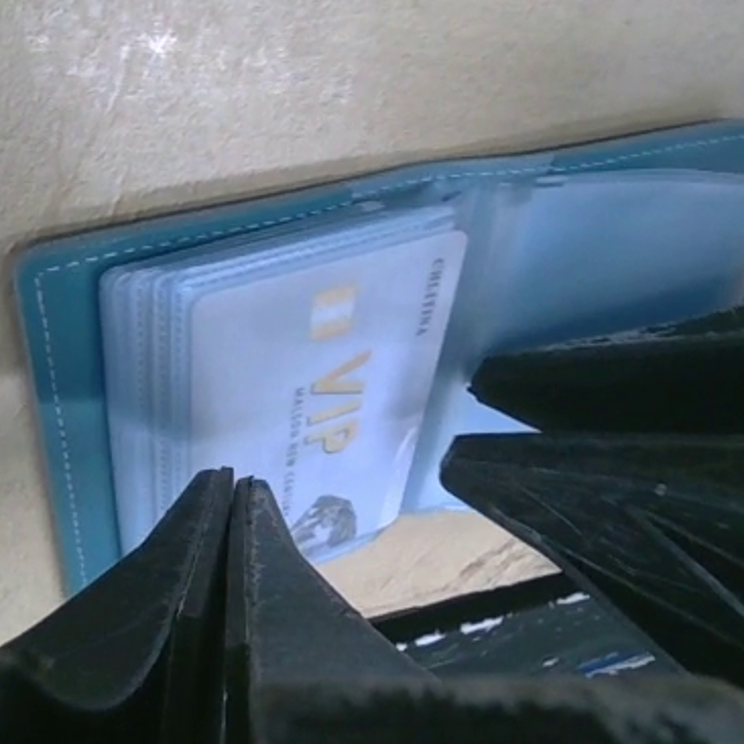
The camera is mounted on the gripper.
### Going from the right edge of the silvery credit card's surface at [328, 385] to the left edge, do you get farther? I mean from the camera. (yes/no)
no

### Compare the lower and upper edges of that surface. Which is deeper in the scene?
lower

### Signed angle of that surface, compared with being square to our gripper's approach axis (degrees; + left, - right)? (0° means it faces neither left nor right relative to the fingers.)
-27

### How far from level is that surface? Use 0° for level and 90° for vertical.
3°

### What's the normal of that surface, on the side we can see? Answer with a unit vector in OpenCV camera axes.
[0.52, 0.61, -0.59]

